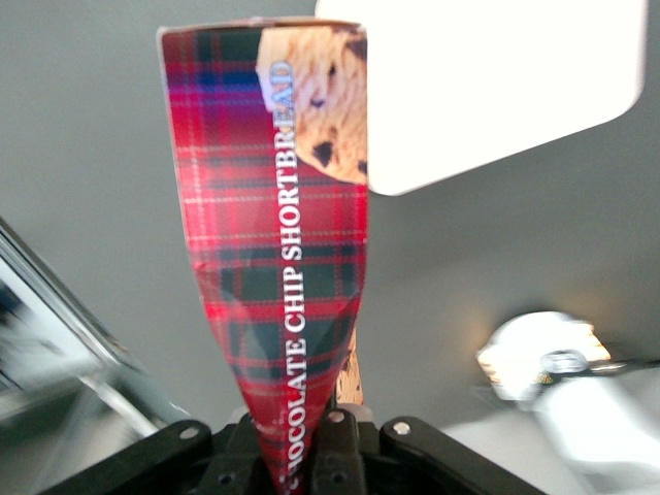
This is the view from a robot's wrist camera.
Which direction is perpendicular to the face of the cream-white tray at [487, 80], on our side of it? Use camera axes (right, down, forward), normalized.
x=0.07, y=0.43, z=-0.90

